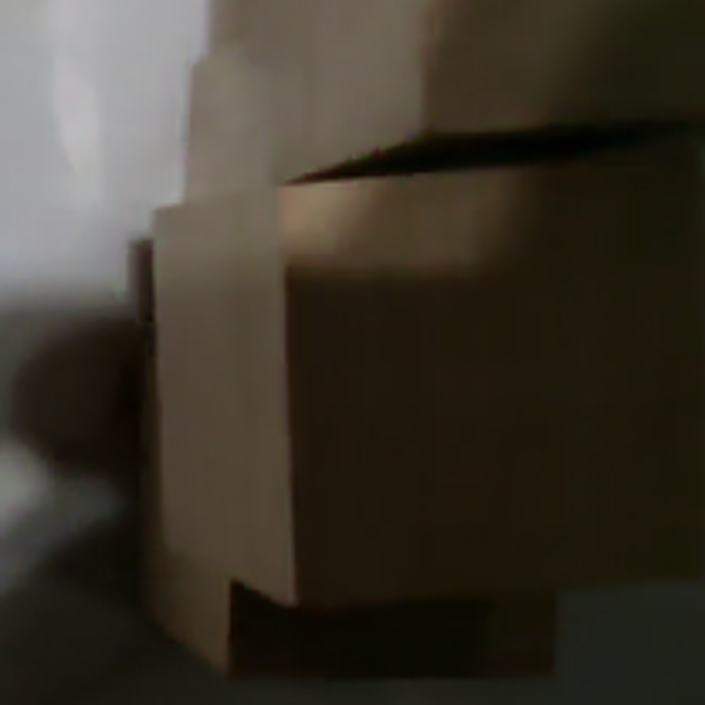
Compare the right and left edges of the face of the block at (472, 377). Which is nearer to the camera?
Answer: Left.
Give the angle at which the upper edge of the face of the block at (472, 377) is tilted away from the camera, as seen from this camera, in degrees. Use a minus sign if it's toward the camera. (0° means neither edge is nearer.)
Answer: -5
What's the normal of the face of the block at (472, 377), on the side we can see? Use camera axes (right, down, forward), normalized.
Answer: [0.38, 0.06, -0.92]
